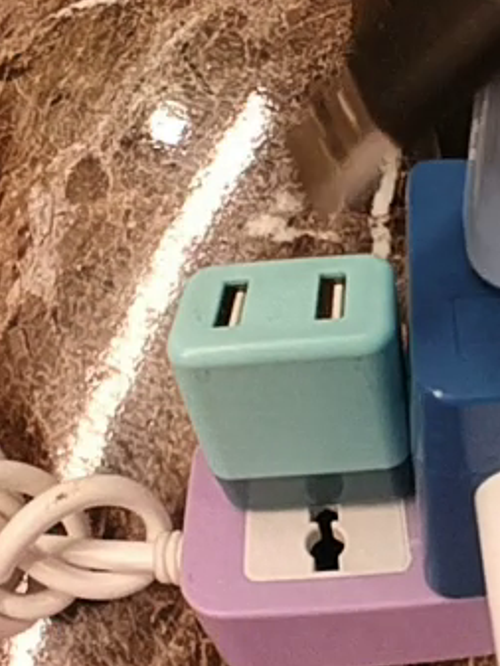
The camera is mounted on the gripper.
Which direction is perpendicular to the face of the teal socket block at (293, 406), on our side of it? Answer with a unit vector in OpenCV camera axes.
(-0.15, 0.62, -0.77)
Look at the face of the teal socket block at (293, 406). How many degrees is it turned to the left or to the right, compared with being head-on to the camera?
7 deg to the left
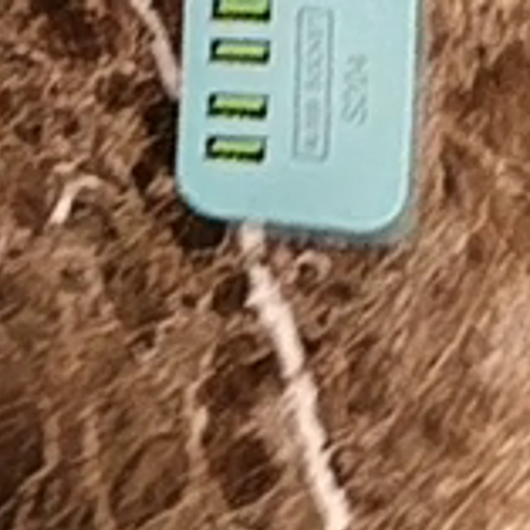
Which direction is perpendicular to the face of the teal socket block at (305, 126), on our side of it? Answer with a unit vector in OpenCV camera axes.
(-0.22, -0.06, -0.97)
